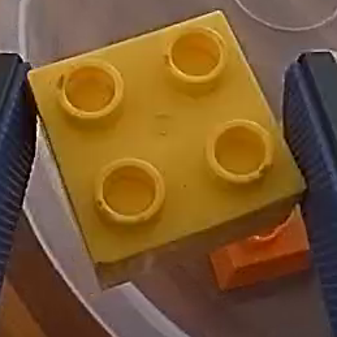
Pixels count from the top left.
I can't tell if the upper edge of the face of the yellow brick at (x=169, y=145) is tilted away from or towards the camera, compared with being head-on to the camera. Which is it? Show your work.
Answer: Normal (right, down, forward): x=-0.05, y=-0.35, z=-0.94
Result: Away from the camera
